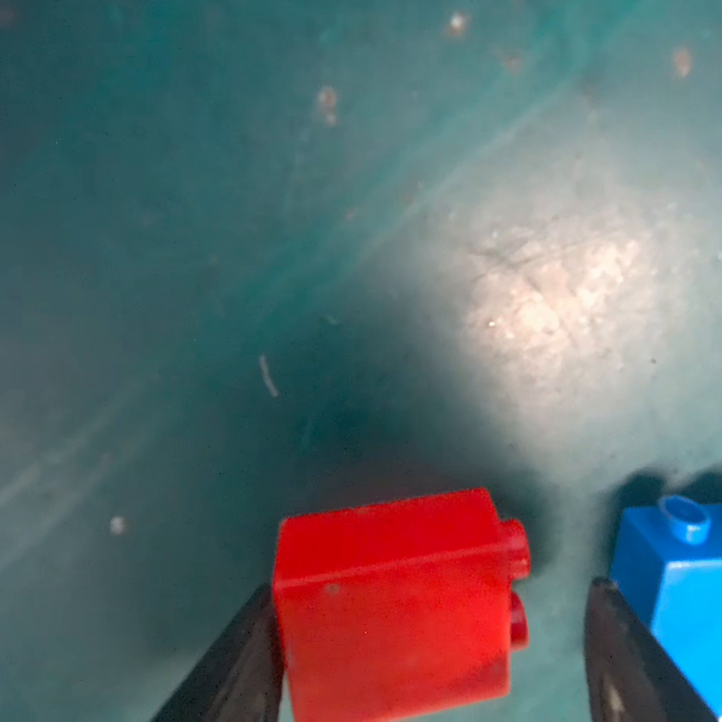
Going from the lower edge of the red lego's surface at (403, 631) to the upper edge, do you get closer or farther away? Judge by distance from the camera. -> closer
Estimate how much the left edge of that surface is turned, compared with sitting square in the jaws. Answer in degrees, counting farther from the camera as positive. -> -9
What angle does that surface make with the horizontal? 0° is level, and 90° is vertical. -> 4 degrees
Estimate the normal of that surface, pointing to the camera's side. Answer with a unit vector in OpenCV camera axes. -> (0.05, 0.36, -0.93)
